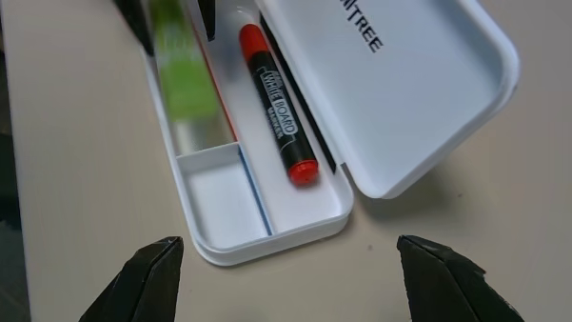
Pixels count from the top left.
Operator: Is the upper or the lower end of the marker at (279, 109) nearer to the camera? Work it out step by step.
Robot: Ends: upper (247, 25); lower (307, 184)
Axis, lower to upper (right, down, forward): (-0.29, -0.79, 0.53)
Result: lower
